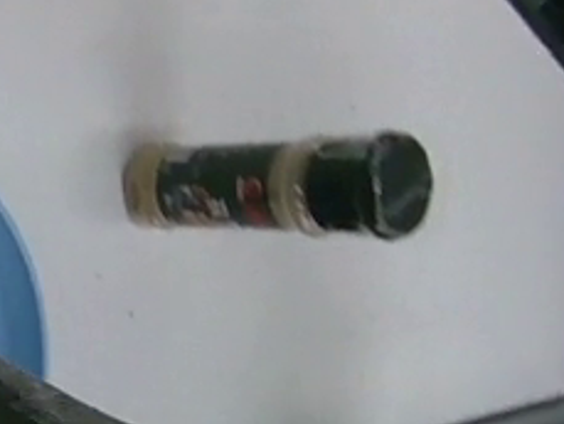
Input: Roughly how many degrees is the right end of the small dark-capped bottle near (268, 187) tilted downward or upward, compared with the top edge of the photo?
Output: down by 1 degree
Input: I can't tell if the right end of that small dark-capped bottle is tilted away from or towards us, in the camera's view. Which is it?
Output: towards
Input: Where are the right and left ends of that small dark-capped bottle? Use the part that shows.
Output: (432, 189) and (124, 186)
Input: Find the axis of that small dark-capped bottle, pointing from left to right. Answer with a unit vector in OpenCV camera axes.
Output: [0.83, 0.03, -0.56]
